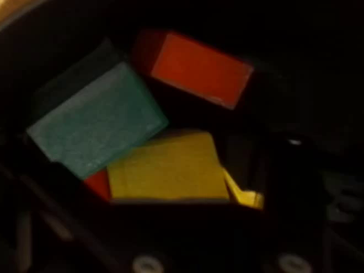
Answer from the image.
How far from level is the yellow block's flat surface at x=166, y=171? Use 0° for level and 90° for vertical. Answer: 33 deg
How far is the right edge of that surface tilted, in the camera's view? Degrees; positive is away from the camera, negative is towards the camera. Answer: 15
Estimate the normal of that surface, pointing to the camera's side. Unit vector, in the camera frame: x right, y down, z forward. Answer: [0.30, -0.09, -0.95]
